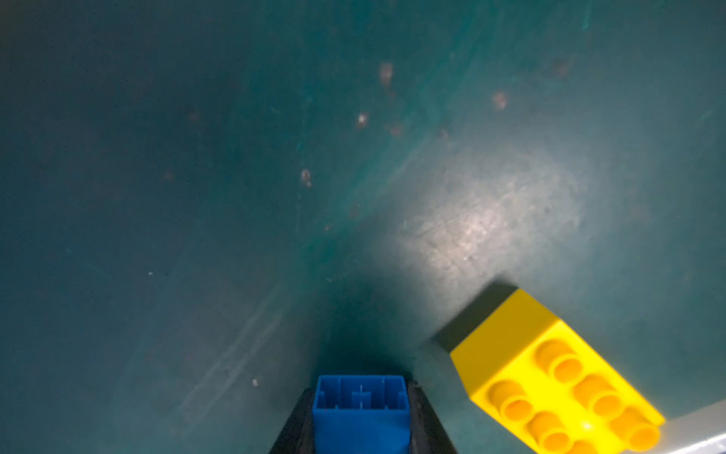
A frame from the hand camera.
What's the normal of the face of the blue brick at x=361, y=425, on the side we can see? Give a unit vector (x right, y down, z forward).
[0.02, 0.08, -1.00]
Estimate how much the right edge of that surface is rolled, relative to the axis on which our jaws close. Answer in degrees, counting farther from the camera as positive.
0
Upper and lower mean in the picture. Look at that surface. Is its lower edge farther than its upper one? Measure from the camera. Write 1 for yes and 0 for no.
1
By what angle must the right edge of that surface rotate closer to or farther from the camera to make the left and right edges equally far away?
Turn it 1 degree closer to the camera.
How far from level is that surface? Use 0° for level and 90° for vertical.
10 degrees.
